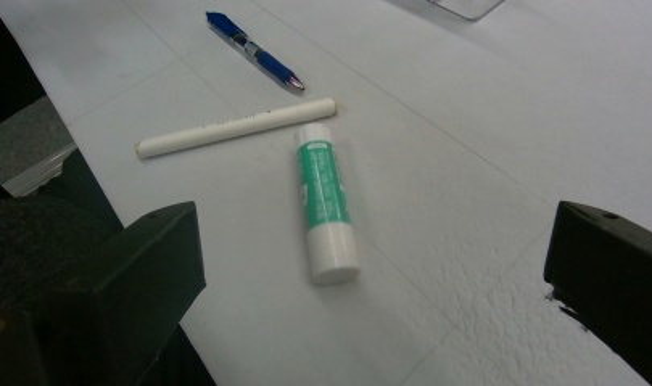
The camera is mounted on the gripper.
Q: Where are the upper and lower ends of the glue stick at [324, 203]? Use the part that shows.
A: [309, 124] and [339, 282]
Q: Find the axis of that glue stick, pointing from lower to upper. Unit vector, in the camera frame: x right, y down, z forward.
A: [-0.16, -0.84, 0.51]
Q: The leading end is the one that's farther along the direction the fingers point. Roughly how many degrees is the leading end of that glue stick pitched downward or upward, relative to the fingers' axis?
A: 41° upward
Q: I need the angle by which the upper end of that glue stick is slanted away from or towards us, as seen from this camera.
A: 31° away from us
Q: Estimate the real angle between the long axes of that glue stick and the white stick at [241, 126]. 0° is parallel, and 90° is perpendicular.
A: 89°
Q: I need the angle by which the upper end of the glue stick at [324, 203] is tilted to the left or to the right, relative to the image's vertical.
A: 11° to the left
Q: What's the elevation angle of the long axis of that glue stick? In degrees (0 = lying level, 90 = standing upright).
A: 0°
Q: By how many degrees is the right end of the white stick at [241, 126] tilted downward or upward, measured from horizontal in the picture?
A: 13° upward
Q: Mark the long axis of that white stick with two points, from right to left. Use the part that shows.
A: [336, 105] and [136, 151]
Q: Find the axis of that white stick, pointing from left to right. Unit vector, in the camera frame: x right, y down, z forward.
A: [0.97, -0.23, -0.02]
